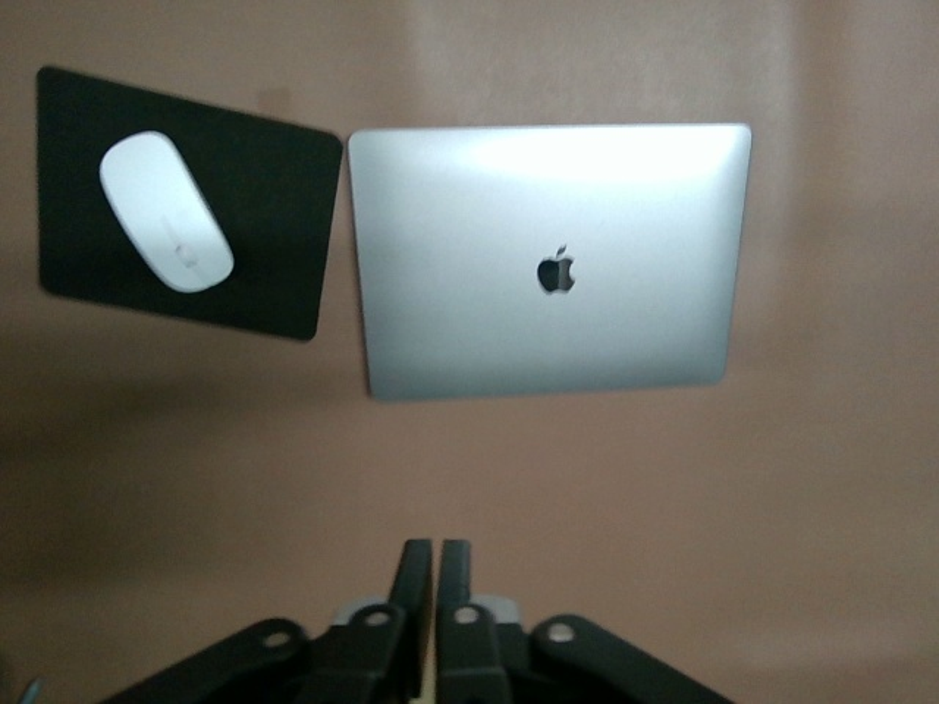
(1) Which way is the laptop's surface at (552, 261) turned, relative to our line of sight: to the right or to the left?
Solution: to the right
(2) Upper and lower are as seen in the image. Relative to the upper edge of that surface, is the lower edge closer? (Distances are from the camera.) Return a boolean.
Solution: false
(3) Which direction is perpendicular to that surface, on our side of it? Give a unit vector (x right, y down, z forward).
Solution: (0.08, 0.31, -0.95)
